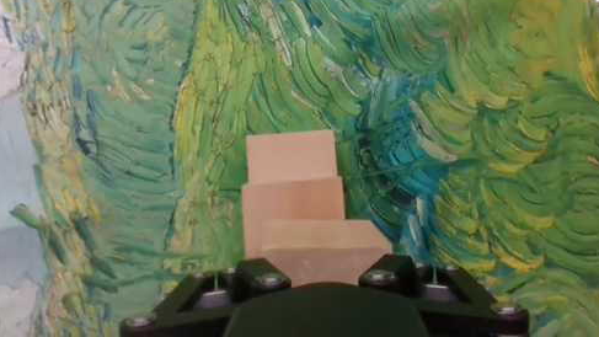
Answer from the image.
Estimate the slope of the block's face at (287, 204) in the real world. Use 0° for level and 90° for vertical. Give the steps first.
Normal (right, down, forward): [0.05, -0.06, -1.00]
Up: [0.03, 0.01, -1.00]
Result: 4°.

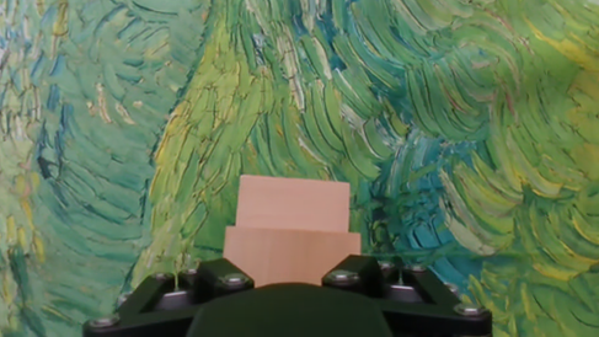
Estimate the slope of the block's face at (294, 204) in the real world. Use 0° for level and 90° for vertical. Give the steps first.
Normal (right, down, forward): [0.07, -0.26, -0.96]
Up: [0.08, -0.17, -0.98]
Result: 5°.

